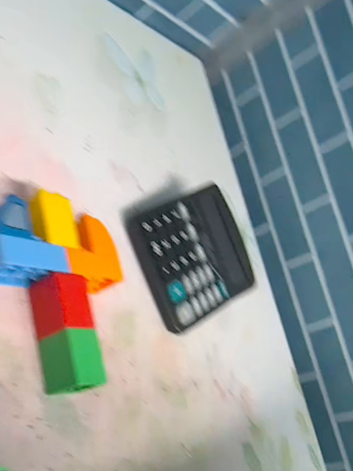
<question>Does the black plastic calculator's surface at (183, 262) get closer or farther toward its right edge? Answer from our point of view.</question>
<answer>Farther</answer>
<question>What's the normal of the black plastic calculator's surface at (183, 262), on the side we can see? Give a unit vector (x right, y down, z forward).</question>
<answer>(0.75, -0.35, -0.56)</answer>
